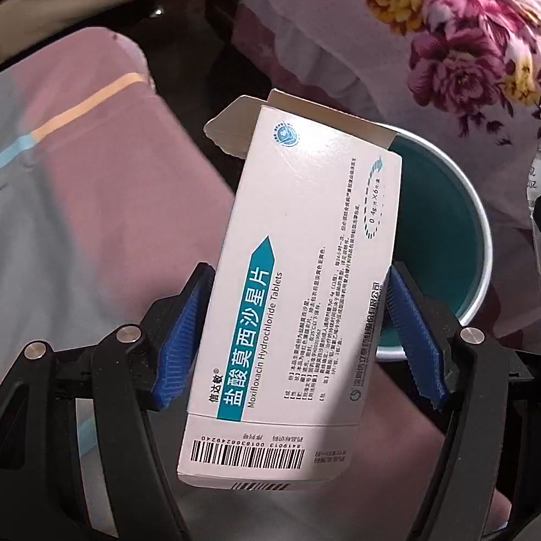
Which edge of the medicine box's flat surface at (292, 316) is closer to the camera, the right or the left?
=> left
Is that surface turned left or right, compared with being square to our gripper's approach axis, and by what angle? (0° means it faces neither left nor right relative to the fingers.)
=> right by 23 deg
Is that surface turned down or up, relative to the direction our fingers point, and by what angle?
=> up by 34 deg
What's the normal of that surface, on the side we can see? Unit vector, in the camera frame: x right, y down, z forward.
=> [0.27, -0.06, -0.96]
